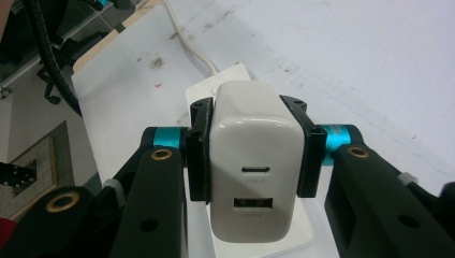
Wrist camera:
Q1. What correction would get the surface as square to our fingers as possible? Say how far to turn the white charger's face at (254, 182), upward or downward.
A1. Turn it up by 3°

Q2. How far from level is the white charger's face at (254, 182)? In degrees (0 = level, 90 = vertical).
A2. 53°

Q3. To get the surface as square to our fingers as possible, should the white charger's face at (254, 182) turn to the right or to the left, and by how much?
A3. Turn it right by 1°

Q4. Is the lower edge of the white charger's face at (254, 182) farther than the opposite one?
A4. Yes

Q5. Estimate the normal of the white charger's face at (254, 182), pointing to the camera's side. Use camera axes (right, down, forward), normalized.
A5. [-0.02, 0.35, -0.94]

